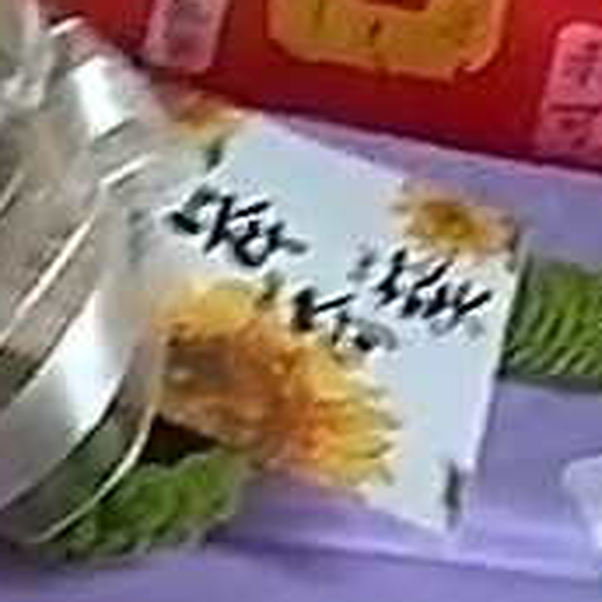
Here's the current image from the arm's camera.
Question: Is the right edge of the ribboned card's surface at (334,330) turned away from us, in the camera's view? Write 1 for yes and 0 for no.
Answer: 1

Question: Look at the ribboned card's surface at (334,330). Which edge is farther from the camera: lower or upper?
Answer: upper

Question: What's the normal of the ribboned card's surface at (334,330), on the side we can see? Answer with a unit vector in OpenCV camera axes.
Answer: [0.36, -0.77, -0.52]

